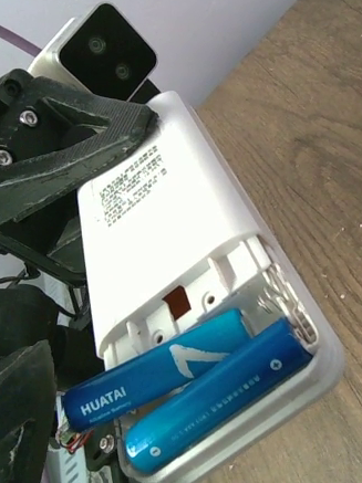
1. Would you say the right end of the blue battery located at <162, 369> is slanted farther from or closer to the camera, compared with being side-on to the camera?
closer
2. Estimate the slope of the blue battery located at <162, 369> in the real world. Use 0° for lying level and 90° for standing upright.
22 degrees
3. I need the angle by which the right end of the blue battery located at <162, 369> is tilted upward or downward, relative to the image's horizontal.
up by 28 degrees
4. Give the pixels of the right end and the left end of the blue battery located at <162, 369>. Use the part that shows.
<246, 323> and <67, 420>
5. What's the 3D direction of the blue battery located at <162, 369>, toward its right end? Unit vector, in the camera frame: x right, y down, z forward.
[0.88, -0.46, -0.09]
